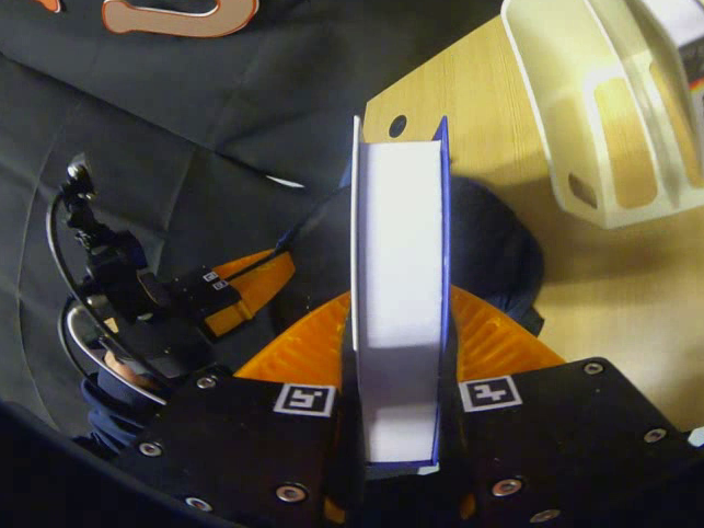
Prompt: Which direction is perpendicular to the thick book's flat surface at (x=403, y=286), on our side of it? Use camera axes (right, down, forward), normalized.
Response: (-0.08, 0.06, -1.00)

